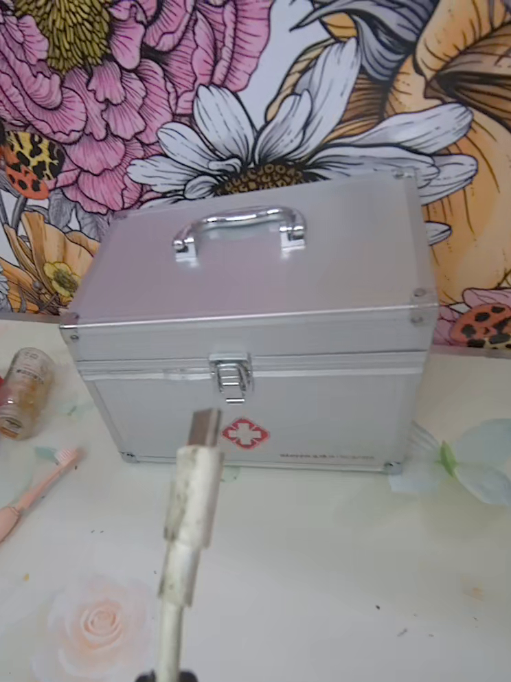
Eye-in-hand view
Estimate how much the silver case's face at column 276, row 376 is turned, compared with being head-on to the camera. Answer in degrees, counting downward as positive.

46

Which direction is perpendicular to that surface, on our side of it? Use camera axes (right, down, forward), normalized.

[-0.08, 0.66, -0.74]

